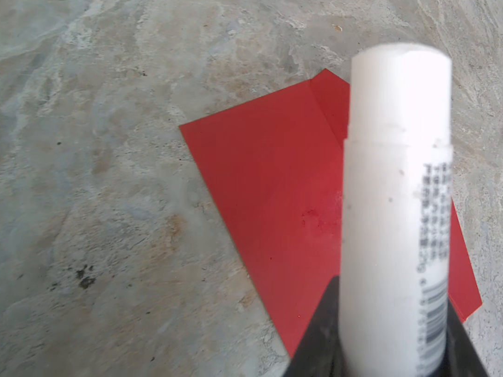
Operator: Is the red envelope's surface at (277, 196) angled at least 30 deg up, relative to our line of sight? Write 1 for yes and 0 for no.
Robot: 0
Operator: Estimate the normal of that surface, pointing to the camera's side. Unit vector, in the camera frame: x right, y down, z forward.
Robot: x=-0.02, y=-0.34, z=-0.94
